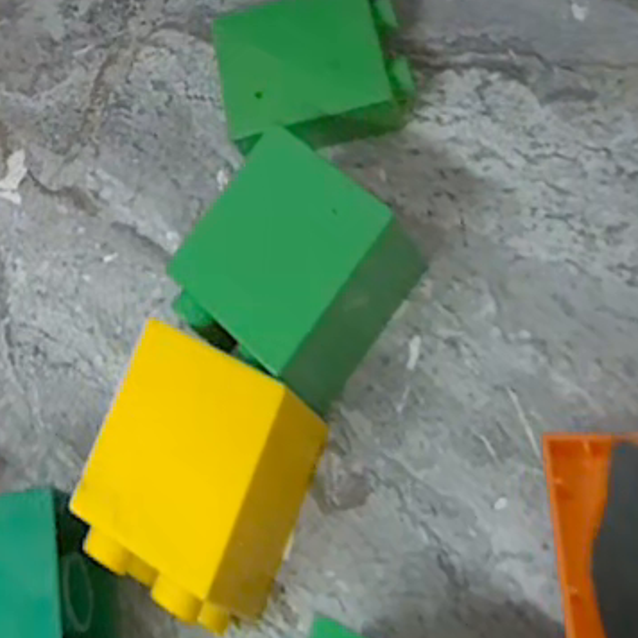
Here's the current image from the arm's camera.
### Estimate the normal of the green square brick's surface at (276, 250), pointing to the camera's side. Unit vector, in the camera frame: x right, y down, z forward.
[-0.26, -0.25, -0.93]

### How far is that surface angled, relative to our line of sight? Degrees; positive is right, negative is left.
-17

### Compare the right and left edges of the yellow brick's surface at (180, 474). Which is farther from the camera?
the left edge

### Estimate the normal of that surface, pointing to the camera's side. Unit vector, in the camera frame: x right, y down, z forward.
[-0.26, -0.26, -0.93]

